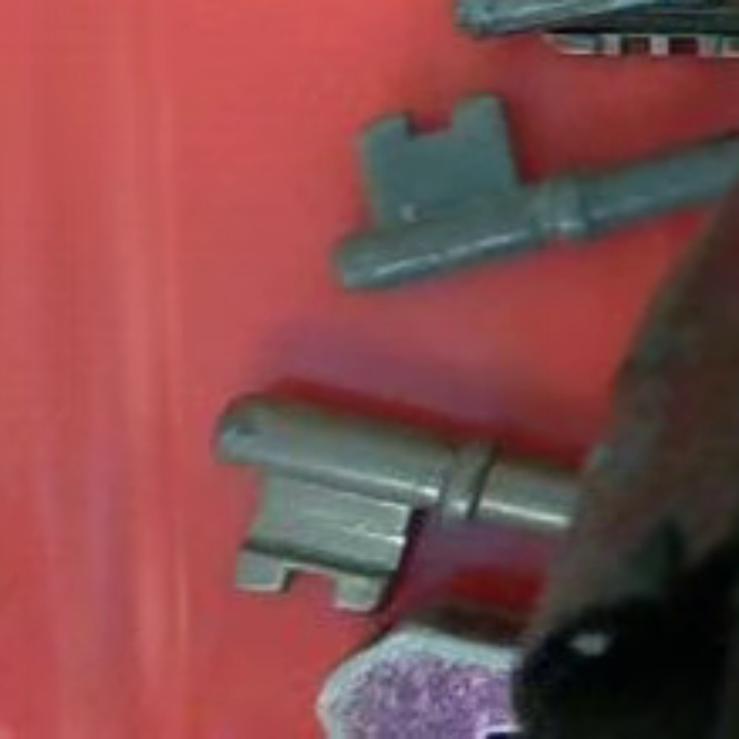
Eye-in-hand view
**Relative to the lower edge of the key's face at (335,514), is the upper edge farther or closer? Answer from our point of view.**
closer

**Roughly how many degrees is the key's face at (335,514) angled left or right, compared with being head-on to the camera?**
left by 25 degrees

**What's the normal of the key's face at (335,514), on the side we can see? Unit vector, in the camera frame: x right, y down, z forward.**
x=-0.39, y=0.27, z=-0.88

